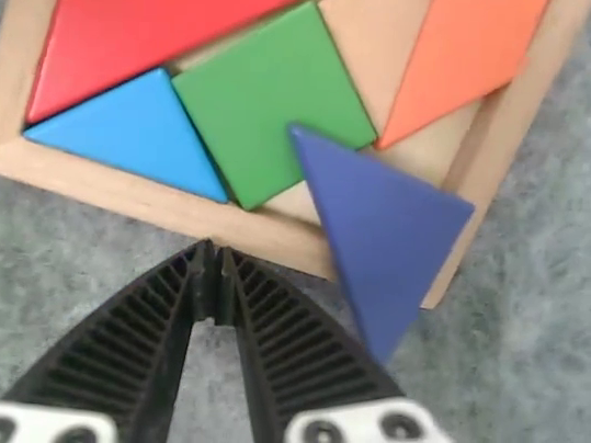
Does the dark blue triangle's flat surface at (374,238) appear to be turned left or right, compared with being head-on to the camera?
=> right
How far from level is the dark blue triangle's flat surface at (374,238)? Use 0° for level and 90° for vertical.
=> 1 deg
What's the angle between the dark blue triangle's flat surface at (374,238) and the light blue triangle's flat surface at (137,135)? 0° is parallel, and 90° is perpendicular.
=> 2 deg
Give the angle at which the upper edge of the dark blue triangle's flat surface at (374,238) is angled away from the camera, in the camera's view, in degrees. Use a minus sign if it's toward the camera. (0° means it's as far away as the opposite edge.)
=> -21
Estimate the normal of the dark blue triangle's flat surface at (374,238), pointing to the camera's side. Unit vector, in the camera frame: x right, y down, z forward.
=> (0.20, 0.31, -0.93)
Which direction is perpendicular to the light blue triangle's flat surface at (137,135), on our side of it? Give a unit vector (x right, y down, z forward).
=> (0.18, 0.34, -0.92)
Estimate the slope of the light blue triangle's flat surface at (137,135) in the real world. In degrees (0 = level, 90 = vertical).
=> 2 deg
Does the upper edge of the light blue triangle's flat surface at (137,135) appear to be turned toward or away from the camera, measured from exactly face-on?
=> toward
